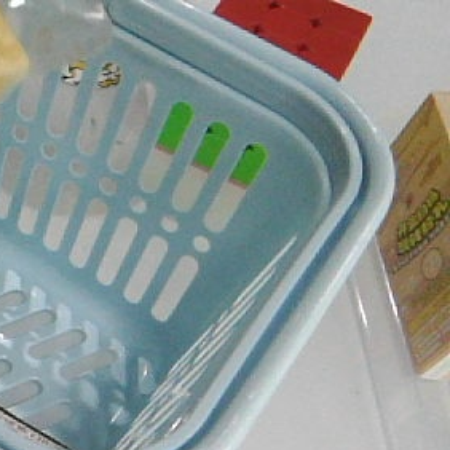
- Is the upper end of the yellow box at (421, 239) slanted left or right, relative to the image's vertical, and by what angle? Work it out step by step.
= Ends: upper (417, 96); lower (424, 379)
Result: Left by 1°
